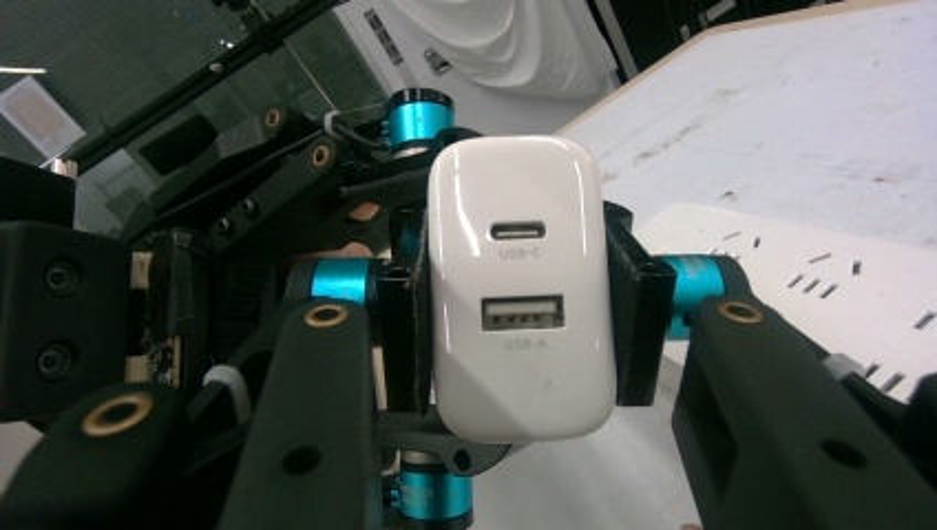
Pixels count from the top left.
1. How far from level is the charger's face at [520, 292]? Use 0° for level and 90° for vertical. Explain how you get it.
Normal (right, down, forward): [0.05, -0.06, -1.00]
Up: [-0.52, -0.75, -0.40]
Result: 65 degrees
